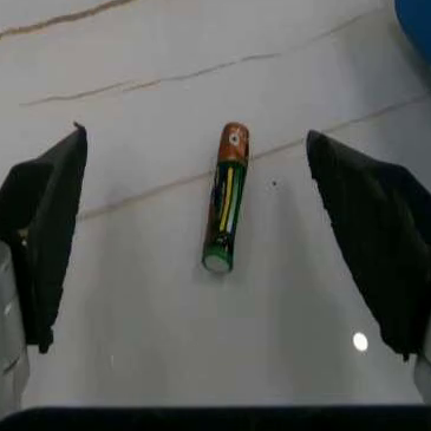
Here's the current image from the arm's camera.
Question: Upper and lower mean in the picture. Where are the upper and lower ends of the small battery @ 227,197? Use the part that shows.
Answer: 239,123 and 214,272

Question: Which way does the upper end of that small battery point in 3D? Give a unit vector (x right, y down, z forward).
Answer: x=0.21, y=-0.85, z=0.48

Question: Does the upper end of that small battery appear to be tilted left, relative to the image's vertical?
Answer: Nope

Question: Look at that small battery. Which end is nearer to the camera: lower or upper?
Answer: The lower end

